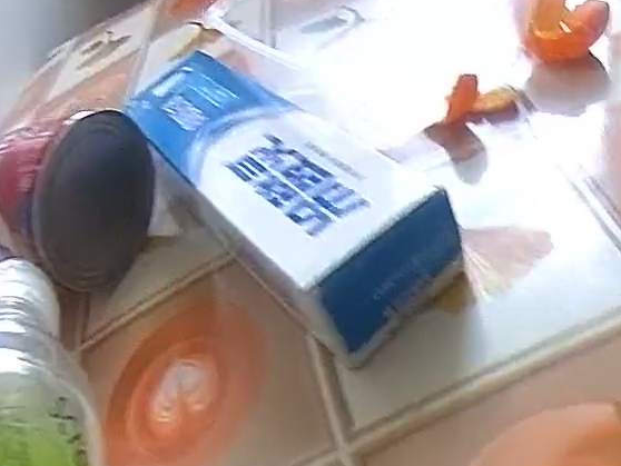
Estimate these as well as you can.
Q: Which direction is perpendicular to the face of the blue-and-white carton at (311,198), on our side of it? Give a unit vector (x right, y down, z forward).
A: (-0.34, -0.73, -0.59)
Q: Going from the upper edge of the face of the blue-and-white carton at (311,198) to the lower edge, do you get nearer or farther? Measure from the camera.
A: Nearer
